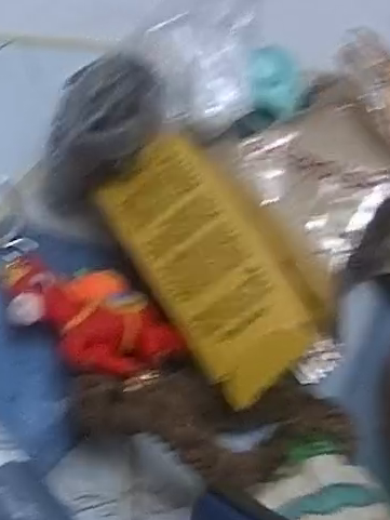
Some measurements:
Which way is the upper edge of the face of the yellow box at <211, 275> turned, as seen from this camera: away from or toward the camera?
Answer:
Away.
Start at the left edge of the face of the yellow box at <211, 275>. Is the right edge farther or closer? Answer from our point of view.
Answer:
Closer.
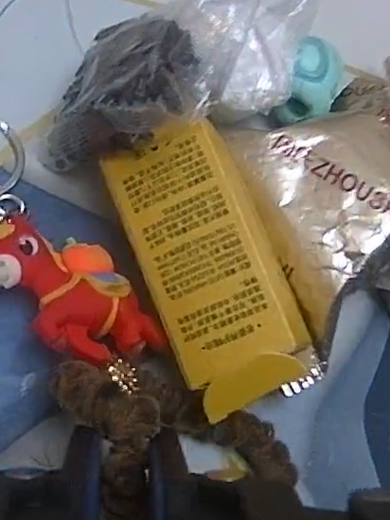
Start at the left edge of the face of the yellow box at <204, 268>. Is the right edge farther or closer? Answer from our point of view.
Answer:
Closer.
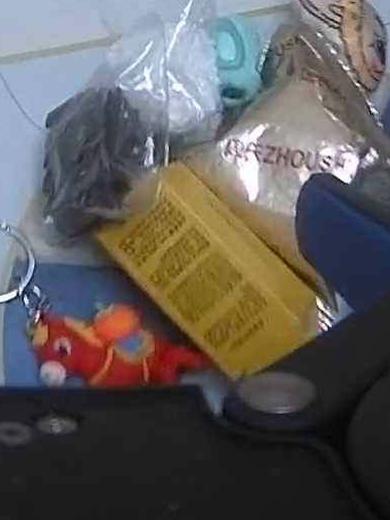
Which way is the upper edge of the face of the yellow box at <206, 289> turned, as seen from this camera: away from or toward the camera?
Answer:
Toward.
